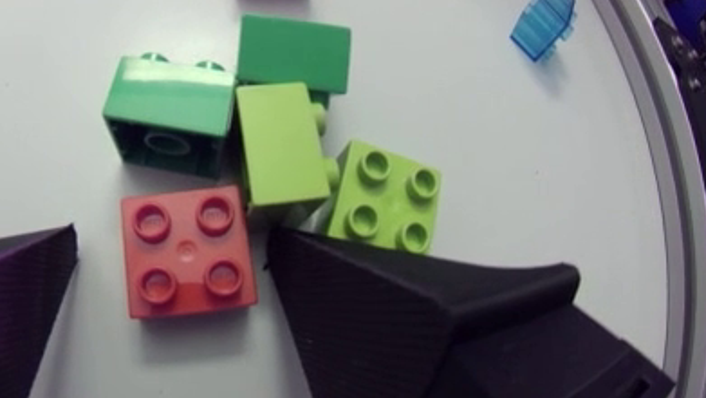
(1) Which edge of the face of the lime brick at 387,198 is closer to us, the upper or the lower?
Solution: Lower.
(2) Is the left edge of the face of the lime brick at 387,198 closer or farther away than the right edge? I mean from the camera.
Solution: Closer.
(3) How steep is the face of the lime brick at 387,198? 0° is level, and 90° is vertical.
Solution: 3 degrees.
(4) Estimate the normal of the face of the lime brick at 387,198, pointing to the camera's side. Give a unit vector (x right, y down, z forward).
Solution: x=0.32, y=-0.24, z=-0.91
